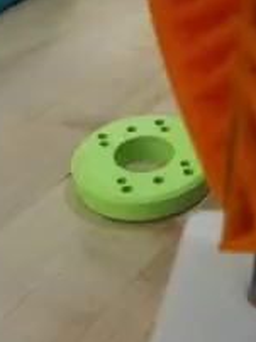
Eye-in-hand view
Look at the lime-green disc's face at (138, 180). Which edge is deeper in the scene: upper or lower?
Upper.

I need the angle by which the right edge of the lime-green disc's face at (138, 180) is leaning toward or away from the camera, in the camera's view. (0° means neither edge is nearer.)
10° toward.

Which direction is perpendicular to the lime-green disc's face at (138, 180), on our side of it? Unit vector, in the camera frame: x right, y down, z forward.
(-0.13, -0.75, -0.64)

